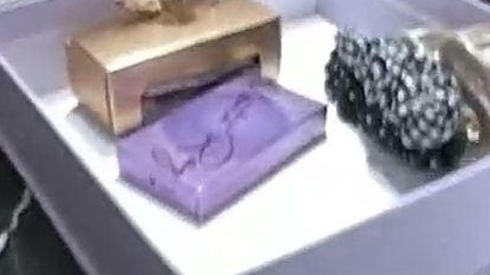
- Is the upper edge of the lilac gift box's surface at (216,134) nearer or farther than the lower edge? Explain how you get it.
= Normal (right, down, forward): [0.01, -0.83, -0.56]
Result: Farther
